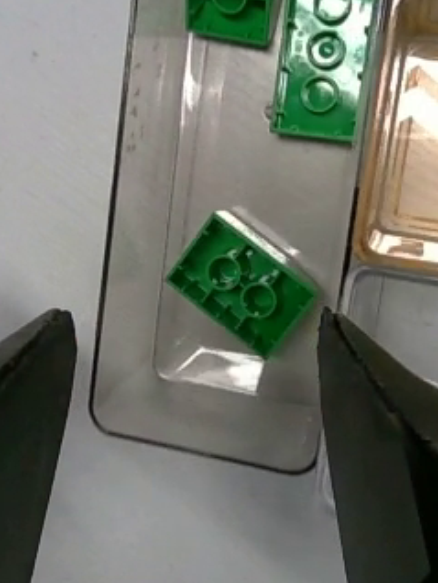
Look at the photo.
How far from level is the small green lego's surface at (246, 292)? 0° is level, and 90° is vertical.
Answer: 1 degree
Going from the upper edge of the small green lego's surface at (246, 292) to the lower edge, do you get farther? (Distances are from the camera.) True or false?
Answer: True
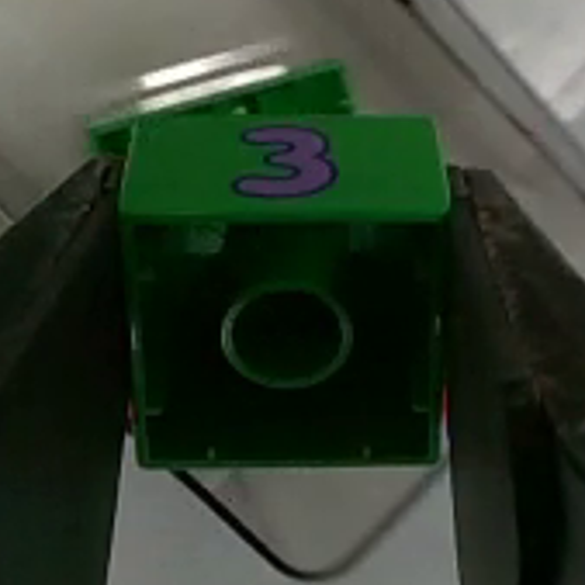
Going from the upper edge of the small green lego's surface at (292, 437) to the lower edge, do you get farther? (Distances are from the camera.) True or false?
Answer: True
